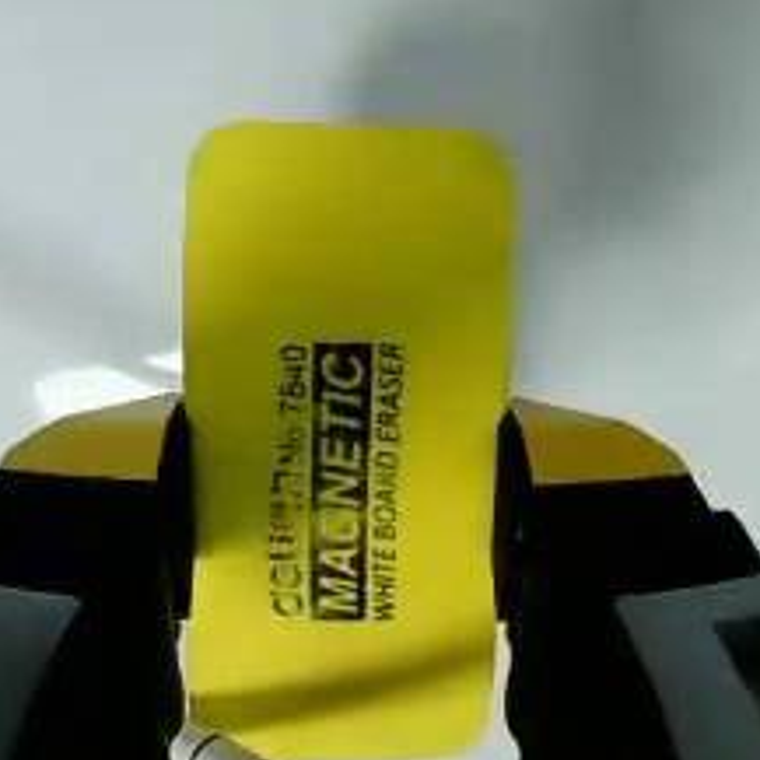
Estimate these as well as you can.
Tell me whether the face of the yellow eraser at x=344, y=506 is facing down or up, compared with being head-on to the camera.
down
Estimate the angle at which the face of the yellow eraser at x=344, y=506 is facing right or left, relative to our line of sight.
right by 1 degree
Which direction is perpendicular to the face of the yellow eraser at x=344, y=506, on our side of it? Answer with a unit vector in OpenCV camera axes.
x=0.07, y=0.19, z=-0.98
